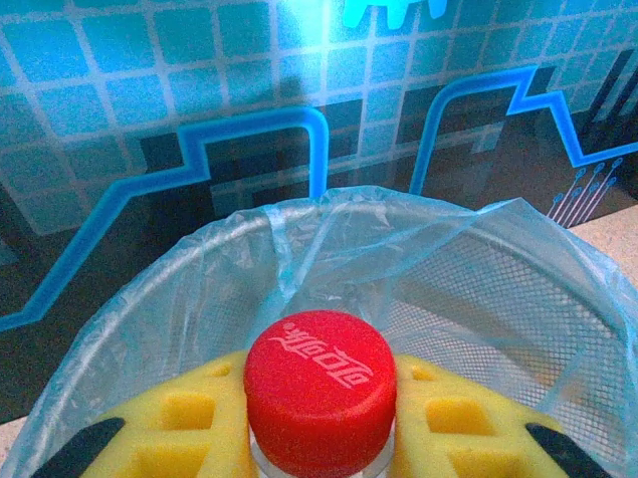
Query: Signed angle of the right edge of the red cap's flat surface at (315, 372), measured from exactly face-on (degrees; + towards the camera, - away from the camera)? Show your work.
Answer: Normal (right, down, forward): [-0.04, -0.81, -0.58]
Result: 3
